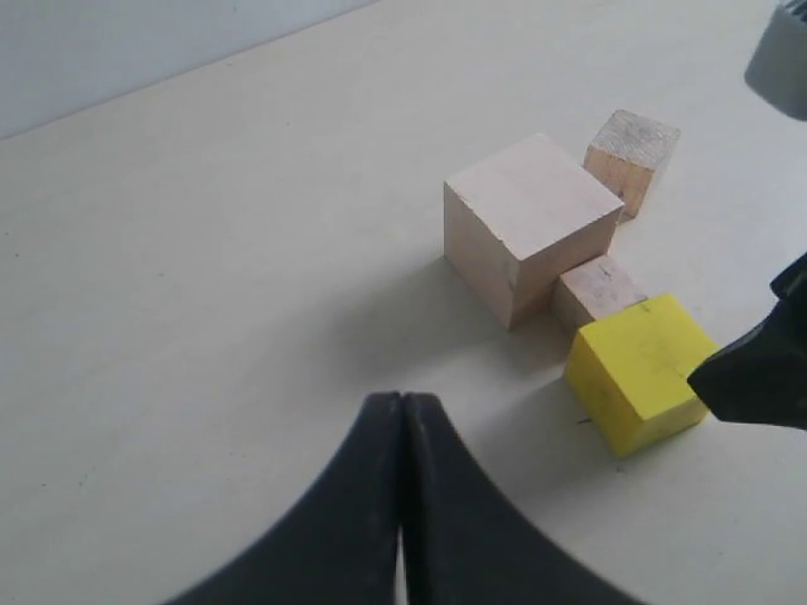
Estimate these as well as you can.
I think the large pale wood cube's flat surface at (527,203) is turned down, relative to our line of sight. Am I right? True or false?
False

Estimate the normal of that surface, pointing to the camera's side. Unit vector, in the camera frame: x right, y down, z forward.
x=-0.05, y=-0.55, z=-0.83

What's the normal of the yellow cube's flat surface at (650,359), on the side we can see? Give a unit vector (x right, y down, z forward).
x=-0.07, y=-0.53, z=-0.85

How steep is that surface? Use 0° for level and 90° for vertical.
1 degree

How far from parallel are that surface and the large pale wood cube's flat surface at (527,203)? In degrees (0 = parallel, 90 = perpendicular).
2 degrees

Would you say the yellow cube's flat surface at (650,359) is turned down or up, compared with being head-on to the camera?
Up

